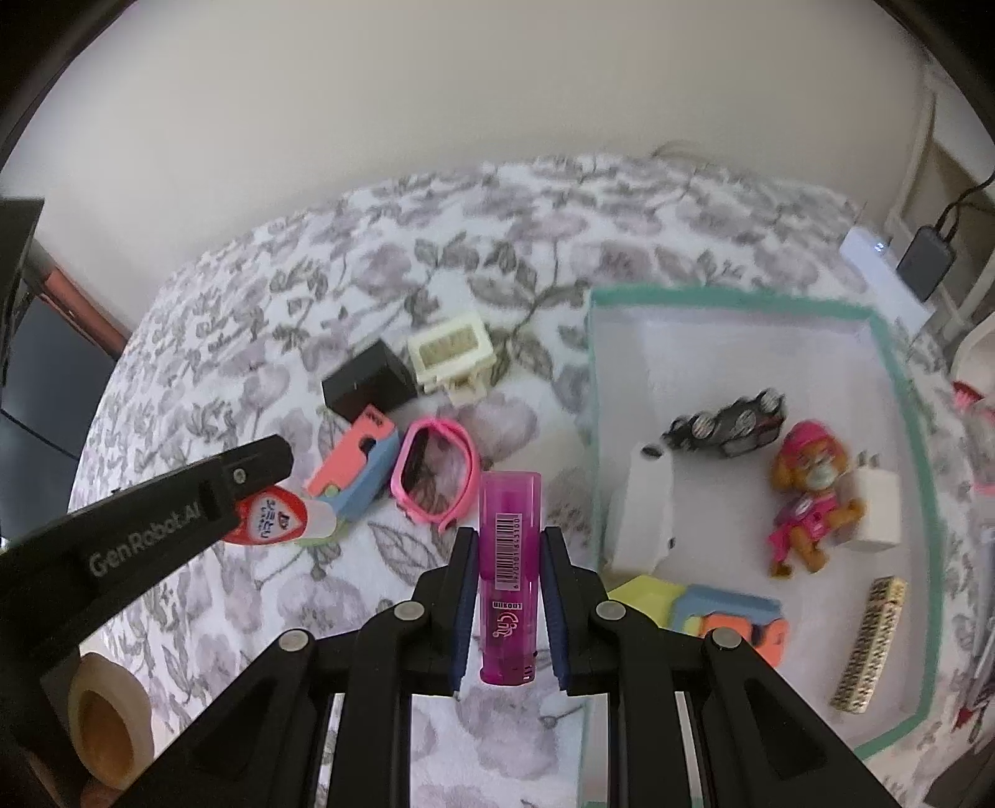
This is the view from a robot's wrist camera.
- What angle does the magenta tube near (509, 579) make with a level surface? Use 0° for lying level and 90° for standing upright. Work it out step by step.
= Ends: upper (510, 471); lower (507, 686)
Axis, lower to upper (right, down, forward): (0.01, -0.98, 0.19)
Up: (-0.22, -0.47, -0.85)
Result: 17 degrees
